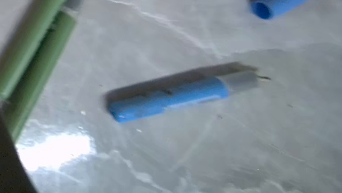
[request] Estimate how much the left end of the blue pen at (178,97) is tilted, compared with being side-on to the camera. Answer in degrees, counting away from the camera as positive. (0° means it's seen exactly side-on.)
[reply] -44
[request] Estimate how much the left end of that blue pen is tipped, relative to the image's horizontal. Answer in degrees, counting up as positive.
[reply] -15
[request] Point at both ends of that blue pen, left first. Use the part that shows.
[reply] (110,115) and (258,76)
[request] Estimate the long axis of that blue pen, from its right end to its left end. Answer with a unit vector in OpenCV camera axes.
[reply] [-0.70, 0.28, -0.66]
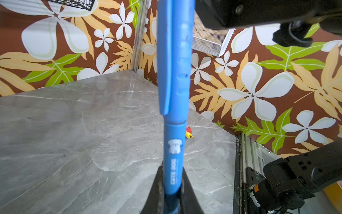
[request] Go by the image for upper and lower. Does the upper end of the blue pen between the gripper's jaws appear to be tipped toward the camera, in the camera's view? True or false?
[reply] True
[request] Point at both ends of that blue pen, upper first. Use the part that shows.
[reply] (175,0) and (173,200)
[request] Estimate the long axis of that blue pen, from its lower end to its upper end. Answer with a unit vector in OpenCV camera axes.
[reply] [0.00, -0.95, -0.31]
